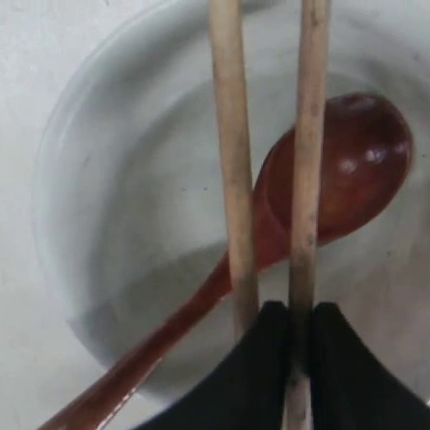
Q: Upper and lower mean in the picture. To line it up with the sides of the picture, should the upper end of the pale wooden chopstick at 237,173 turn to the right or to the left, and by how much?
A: turn it 5 degrees to the right
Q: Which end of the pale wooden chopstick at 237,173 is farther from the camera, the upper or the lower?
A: the lower end
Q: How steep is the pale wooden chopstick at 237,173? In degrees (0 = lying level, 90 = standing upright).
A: 2 degrees
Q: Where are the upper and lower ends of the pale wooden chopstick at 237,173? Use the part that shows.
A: 223,0 and 250,335
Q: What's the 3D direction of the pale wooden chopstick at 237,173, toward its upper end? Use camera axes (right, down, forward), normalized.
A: x=-0.09, y=-0.94, z=-0.32
